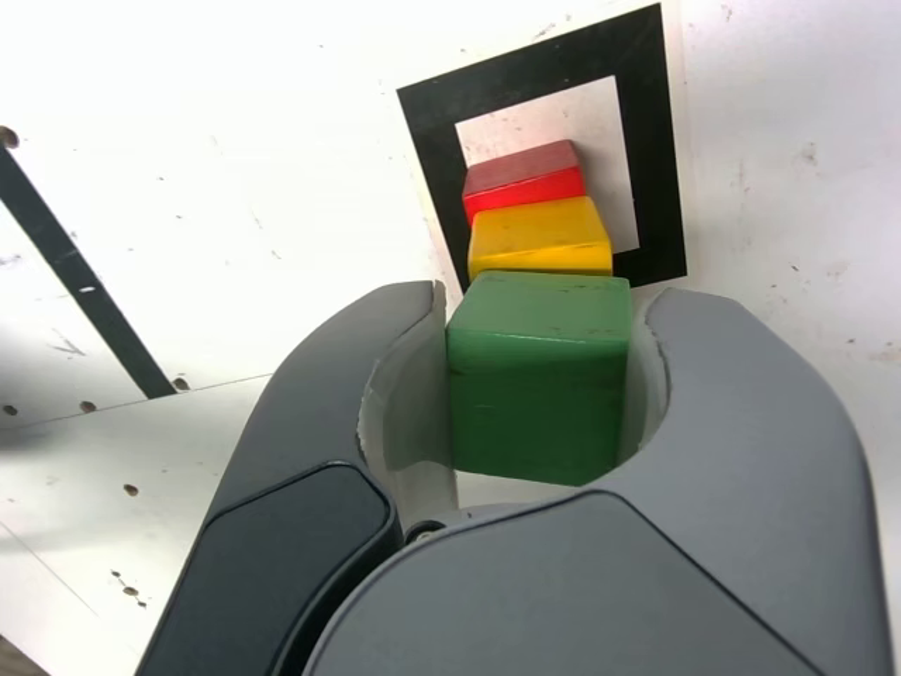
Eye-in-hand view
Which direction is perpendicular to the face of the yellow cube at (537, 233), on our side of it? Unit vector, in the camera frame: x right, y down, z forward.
x=-0.20, y=-0.81, z=-0.55

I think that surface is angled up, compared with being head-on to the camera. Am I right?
yes

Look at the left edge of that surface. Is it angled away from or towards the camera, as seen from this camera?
away

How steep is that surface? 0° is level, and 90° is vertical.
87 degrees

